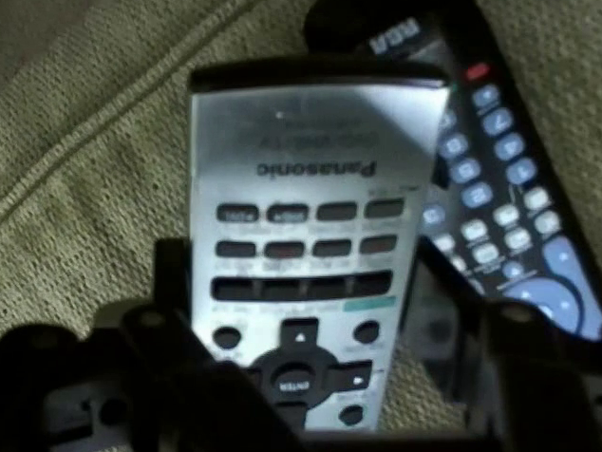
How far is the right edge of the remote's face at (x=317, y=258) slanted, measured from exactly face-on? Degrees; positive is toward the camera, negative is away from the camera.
-13
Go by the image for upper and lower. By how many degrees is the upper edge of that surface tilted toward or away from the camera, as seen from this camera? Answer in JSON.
{"direction": "toward", "degrees": 31}
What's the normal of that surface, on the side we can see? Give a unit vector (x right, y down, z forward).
x=0.18, y=0.47, z=-0.87
